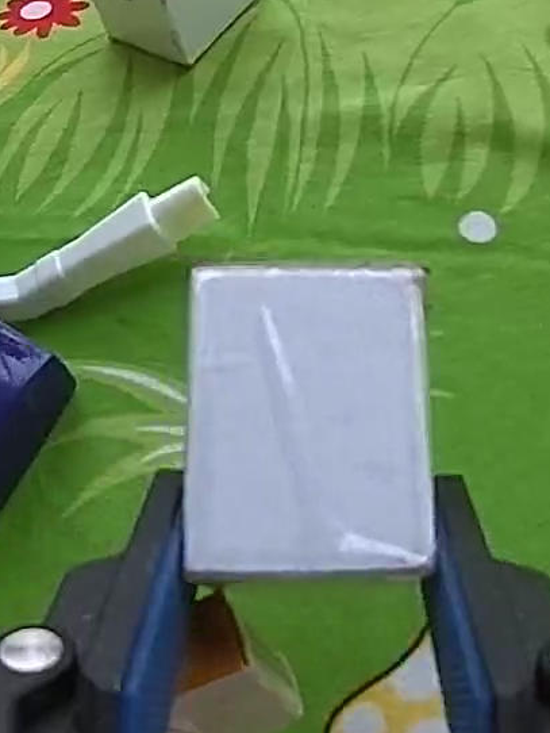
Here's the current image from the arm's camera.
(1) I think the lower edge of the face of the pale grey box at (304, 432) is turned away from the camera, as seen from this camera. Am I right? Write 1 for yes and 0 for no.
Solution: 0
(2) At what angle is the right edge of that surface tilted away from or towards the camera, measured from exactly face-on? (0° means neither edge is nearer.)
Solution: 3° towards the camera
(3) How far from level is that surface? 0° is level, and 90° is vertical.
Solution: 10°
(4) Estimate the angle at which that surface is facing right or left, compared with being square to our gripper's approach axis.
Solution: 3° left
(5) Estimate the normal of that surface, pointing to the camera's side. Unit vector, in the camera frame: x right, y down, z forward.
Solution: x=-0.08, y=-0.28, z=-0.96
